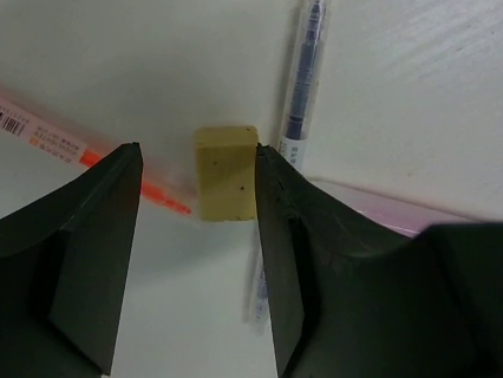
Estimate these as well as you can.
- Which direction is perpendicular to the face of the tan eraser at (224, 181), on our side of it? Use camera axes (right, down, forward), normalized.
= [0.13, 0.48, -0.87]
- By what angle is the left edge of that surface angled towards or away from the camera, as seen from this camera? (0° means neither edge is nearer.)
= Towards the camera by 5 degrees.
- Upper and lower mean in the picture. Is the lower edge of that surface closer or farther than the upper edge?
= Farther.
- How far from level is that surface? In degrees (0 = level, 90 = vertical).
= 8 degrees.
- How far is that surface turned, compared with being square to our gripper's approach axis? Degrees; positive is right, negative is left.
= 3
